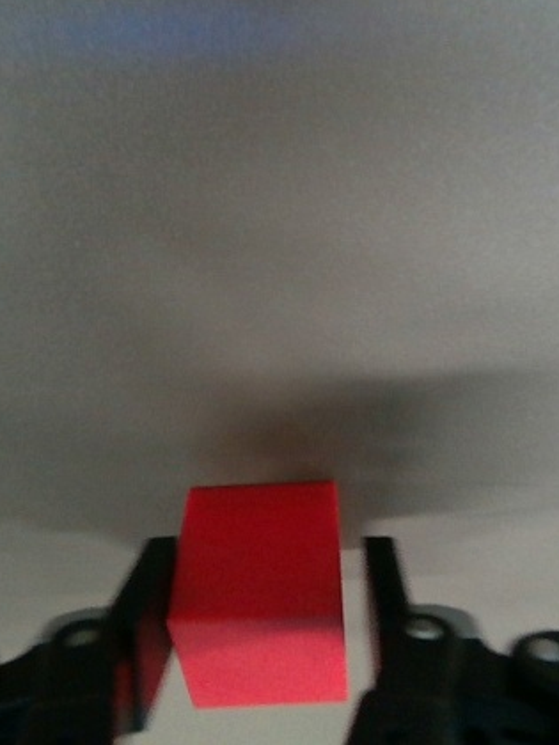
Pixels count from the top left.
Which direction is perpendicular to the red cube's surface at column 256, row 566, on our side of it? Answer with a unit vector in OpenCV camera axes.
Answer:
[-0.07, -0.73, -0.68]
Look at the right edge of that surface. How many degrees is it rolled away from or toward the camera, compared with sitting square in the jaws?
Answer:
2° toward
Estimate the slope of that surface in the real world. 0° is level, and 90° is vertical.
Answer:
86°
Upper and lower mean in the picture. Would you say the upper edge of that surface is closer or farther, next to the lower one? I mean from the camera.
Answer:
Farther
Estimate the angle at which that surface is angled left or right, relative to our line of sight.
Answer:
7° left
